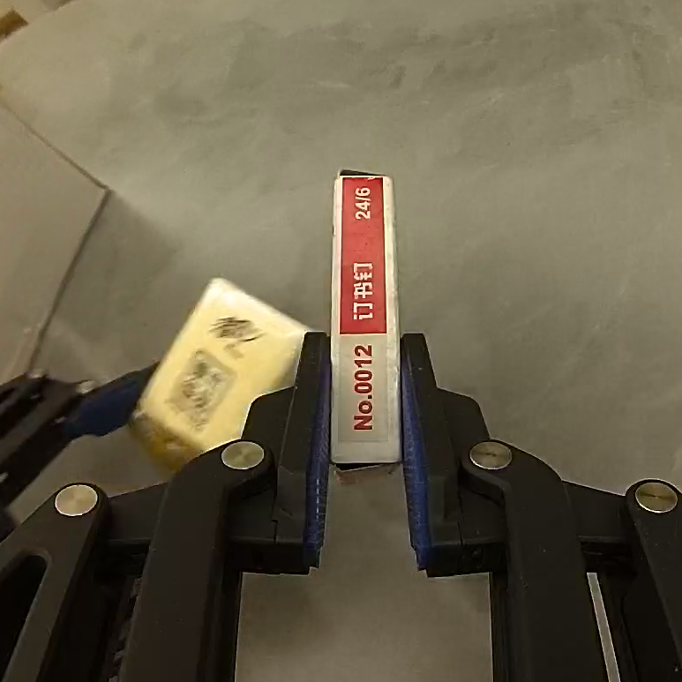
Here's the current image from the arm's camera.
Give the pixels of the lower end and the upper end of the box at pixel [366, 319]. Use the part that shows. [364, 464] and [368, 174]
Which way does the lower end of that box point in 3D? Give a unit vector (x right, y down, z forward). [-0.03, 0.96, -0.27]
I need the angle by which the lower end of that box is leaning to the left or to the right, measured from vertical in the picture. Left by 1 degree.
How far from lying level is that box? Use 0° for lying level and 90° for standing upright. 3 degrees.
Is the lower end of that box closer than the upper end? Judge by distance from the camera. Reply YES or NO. YES
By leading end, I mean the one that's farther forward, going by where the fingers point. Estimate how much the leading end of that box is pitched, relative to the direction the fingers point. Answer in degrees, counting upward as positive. 46
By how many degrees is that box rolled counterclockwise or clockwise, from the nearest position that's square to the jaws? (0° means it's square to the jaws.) CW by 1 degree.
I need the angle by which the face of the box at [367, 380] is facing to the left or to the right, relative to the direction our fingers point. Left by 3 degrees.
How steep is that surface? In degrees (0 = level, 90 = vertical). 24 degrees.
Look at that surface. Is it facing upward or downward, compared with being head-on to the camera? Up.
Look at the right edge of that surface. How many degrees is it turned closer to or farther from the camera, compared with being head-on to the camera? Closer by 1 degree.
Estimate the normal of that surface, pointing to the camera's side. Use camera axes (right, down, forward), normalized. [-0.06, -0.23, -0.97]
